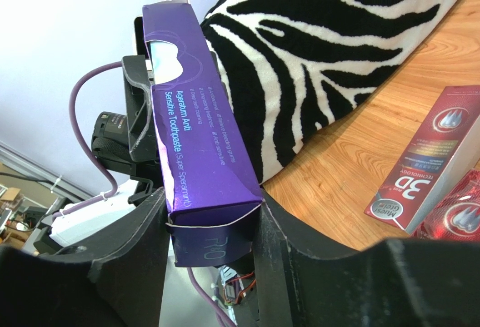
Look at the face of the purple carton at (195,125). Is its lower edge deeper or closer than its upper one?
Closer.
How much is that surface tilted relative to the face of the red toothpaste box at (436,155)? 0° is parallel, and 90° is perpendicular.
51 degrees.
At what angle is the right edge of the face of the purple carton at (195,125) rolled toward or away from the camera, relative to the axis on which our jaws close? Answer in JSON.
{"direction": "away", "degrees": 1}
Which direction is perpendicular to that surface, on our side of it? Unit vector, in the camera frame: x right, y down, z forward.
[0.08, -0.64, -0.76]
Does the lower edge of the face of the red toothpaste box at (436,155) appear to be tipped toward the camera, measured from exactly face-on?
Yes.
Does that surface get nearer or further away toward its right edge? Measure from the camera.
Nearer.
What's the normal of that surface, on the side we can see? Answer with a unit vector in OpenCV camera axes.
[-0.72, -0.53, -0.46]
